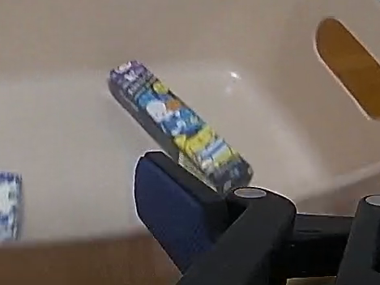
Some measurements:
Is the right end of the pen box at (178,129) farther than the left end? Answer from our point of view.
no
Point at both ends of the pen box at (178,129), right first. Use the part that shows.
(242,190) and (114,67)
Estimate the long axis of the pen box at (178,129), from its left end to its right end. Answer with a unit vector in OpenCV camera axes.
x=0.67, y=0.64, z=-0.38
